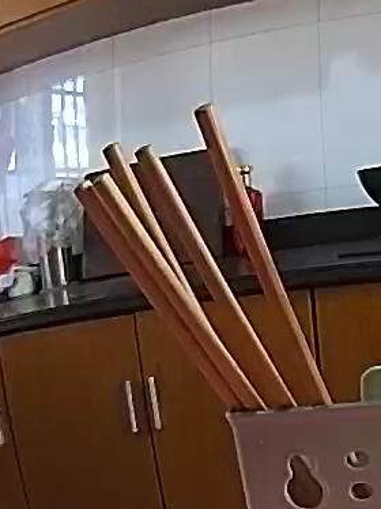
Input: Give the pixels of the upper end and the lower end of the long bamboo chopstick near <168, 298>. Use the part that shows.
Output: <87, 180> and <253, 415>
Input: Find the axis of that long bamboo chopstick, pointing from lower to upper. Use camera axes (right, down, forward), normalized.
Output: (-0.55, -0.79, -0.25)
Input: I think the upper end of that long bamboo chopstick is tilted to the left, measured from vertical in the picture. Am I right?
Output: yes
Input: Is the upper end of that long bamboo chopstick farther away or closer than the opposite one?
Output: closer
